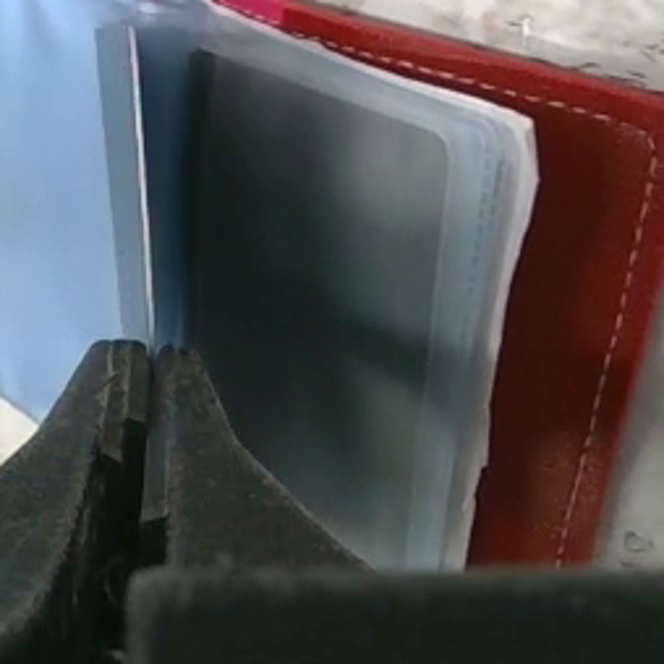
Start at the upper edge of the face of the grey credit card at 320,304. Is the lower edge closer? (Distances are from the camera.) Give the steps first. Normal (right, down, forward): [-0.70, 0.27, -0.66]
Result: no
